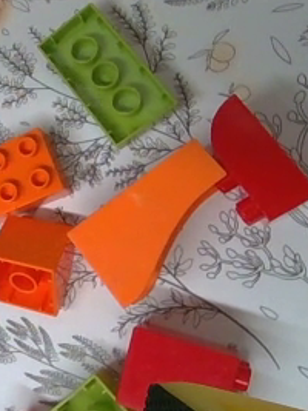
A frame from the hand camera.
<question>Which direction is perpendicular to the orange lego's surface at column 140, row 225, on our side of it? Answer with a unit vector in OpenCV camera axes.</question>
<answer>(-0.10, -0.09, -0.99)</answer>
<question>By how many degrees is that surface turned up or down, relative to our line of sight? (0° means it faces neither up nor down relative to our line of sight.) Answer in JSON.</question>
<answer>{"direction": "up", "degrees": 3}</answer>
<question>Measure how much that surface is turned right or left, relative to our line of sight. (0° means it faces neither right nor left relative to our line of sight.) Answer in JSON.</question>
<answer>{"direction": "left", "degrees": 7}</answer>
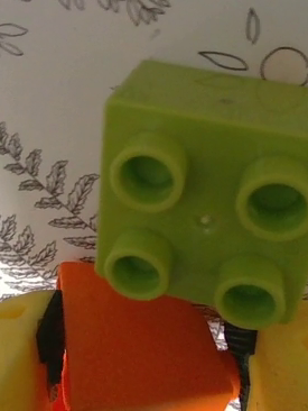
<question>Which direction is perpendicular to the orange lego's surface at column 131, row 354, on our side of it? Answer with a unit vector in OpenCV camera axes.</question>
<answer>(0.22, -0.66, -0.72)</answer>
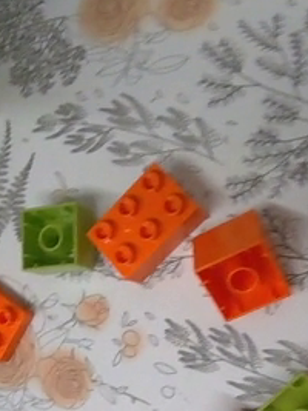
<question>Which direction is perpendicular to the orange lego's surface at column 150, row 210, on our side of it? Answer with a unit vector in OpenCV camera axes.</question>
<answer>(-0.33, -0.22, -0.92)</answer>
